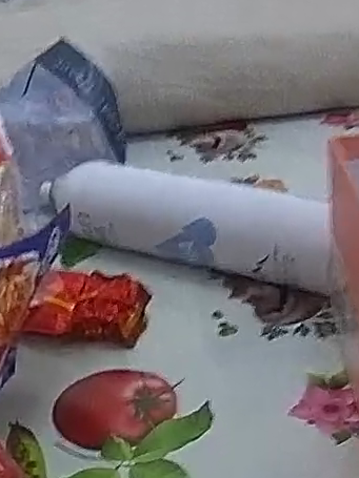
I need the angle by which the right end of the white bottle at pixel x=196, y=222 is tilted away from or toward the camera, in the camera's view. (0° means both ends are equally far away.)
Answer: 28 deg toward the camera
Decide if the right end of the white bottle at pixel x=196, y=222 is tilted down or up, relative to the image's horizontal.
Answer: Down
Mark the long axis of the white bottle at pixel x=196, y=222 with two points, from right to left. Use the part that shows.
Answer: x=343, y=260 and x=47, y=189
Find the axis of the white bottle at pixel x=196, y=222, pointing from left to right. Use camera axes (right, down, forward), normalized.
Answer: x=0.86, y=0.21, z=-0.47
